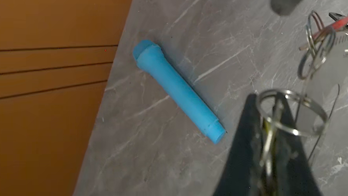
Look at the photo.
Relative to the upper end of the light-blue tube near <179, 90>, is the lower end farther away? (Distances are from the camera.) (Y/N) N
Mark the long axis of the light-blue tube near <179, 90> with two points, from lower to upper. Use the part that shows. <221, 138> and <138, 43>
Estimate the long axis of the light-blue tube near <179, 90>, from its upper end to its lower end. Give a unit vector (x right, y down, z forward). (0.64, 0.67, -0.38)
